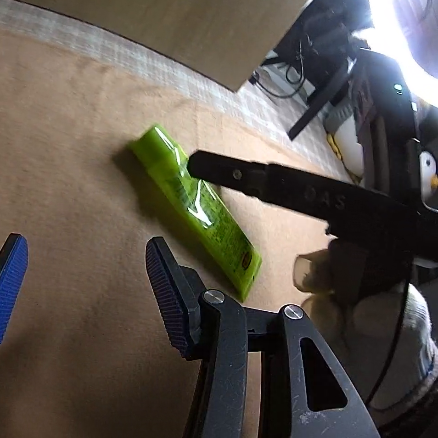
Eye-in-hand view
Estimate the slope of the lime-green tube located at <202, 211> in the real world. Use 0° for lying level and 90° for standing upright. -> 7 degrees.
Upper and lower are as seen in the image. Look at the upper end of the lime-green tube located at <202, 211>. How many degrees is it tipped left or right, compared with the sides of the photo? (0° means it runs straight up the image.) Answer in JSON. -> {"direction": "left", "degrees": 38}
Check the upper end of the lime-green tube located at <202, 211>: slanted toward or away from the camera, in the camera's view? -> Toward.
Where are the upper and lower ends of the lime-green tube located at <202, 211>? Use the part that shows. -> <141, 135> and <259, 289>
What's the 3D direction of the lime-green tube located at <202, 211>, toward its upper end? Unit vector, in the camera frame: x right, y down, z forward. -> (-0.55, -0.71, -0.45)
